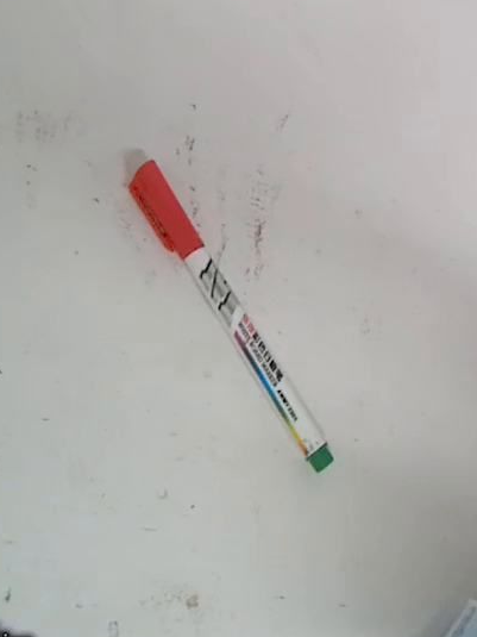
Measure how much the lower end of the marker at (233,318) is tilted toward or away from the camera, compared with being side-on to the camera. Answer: 8 degrees toward the camera
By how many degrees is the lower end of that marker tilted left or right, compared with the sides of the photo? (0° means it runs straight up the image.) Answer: 32 degrees right
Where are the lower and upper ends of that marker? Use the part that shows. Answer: (328,467) and (137,167)
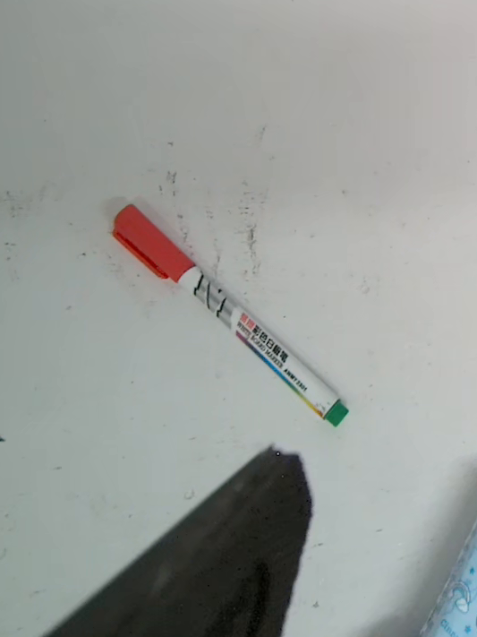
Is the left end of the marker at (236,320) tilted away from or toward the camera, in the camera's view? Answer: away from the camera
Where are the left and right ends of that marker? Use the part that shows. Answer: (117,214) and (344,416)
